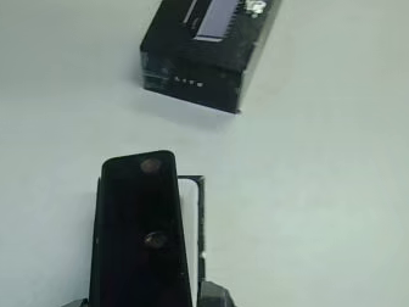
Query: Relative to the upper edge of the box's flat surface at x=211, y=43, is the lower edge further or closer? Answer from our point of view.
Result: closer
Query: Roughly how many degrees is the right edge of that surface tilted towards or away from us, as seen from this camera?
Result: 5° away
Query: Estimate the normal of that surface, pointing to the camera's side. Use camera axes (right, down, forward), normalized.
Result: x=0.06, y=-0.56, z=-0.83
